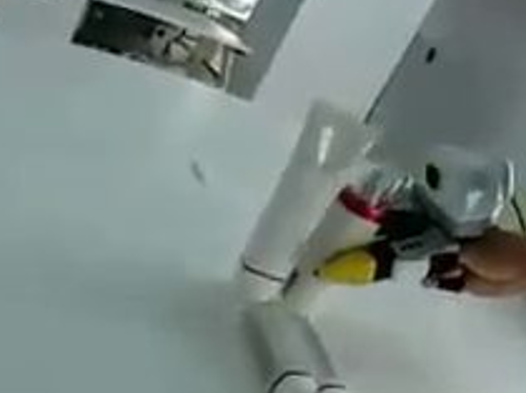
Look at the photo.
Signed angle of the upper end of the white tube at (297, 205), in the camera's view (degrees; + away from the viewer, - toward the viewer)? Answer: -16
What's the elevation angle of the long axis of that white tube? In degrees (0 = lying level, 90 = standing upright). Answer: 87 degrees.
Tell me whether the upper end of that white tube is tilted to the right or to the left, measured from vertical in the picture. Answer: Right.
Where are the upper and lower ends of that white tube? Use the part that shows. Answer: (347, 112) and (245, 298)
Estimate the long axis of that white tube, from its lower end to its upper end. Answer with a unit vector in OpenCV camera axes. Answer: x=0.44, y=-0.85, z=-0.29
